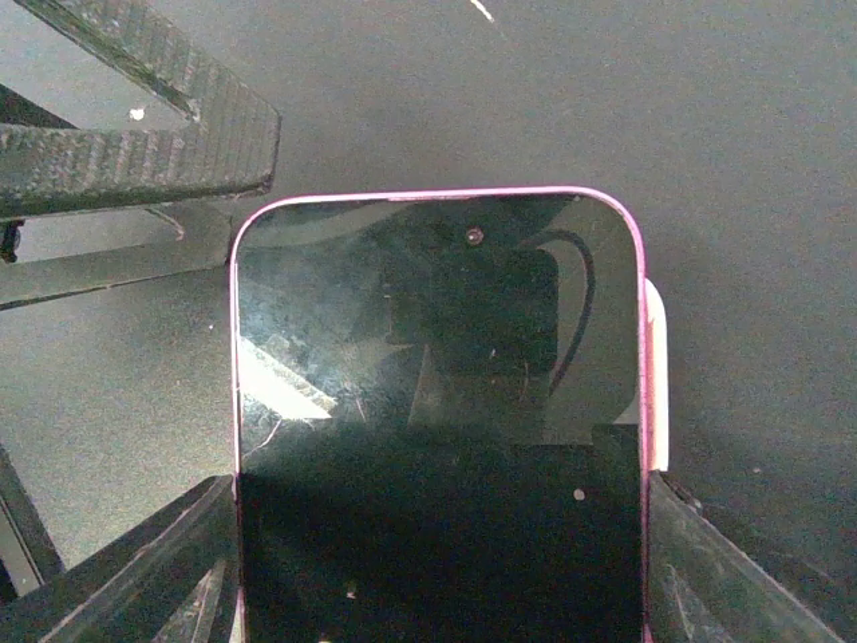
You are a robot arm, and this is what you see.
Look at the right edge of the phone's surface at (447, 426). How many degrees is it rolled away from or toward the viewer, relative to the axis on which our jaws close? 5 degrees toward.
